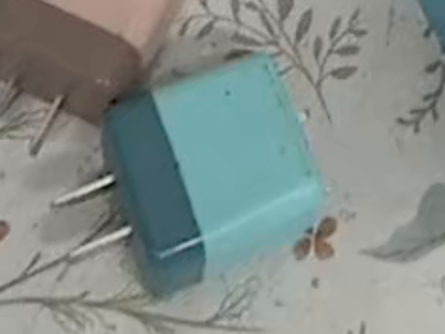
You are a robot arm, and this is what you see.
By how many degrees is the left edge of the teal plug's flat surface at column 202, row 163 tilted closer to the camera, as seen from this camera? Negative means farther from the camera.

3

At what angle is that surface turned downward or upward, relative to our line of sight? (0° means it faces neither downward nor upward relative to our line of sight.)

20° upward.

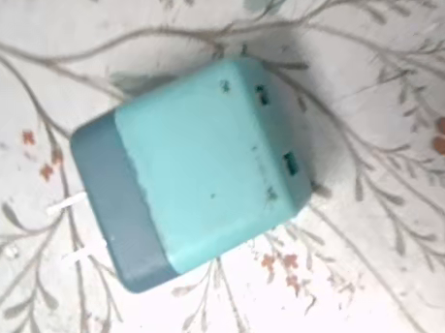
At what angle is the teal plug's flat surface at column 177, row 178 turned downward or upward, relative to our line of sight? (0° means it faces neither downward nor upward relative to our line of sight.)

9° downward.

